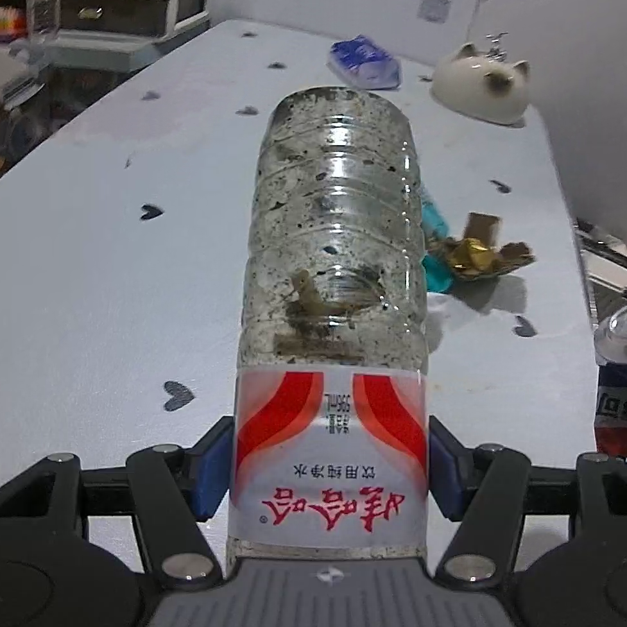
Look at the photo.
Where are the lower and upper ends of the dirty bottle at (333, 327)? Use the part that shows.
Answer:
(329, 568) and (335, 87)
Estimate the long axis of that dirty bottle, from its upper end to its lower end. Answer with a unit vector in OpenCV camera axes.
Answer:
[-0.03, 0.93, -0.36]
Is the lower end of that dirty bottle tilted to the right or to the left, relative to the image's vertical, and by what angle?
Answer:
To the left by 1°
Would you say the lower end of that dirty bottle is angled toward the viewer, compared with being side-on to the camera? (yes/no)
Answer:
Yes
